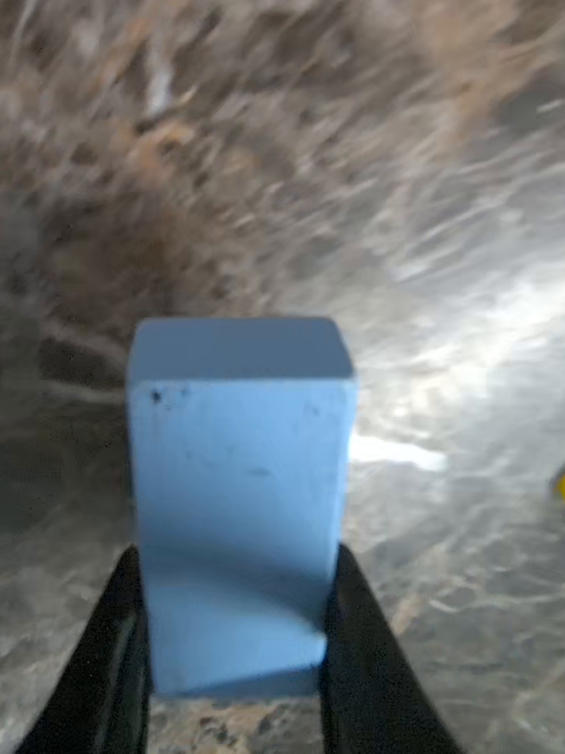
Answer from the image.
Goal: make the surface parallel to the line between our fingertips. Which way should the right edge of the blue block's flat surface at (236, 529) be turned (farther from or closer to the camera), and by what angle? turn it closer to the camera by 1 degree
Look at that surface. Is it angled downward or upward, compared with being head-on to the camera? down
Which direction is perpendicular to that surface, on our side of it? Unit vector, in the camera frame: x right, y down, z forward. (0.11, 0.55, -0.83)
